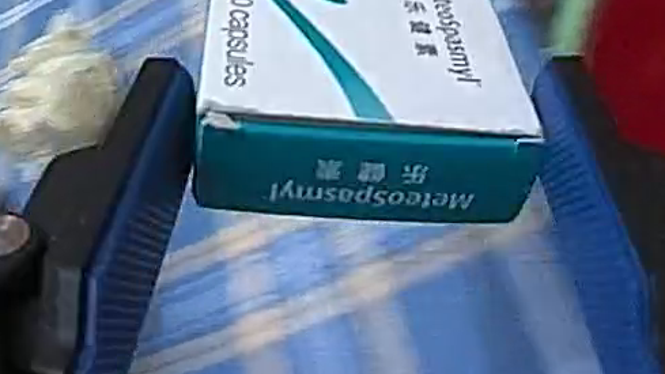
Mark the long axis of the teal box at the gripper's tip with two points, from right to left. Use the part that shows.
540,181 and 194,159
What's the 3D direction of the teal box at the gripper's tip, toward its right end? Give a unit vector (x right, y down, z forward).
x=0.99, y=0.07, z=0.12
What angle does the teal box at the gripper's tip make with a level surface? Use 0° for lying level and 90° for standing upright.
34°
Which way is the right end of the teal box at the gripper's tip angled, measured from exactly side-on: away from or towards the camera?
away from the camera
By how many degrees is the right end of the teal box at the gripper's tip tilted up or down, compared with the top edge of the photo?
down by 4°
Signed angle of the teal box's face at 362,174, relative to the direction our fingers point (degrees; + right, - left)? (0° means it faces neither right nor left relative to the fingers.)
4
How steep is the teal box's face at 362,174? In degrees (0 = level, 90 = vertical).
76°
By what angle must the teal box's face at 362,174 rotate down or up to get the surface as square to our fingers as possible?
turn it up by 5°
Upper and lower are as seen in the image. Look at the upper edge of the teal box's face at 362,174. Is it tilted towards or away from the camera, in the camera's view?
towards the camera
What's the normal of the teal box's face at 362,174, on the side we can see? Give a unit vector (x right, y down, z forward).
x=0.04, y=0.67, z=-0.74
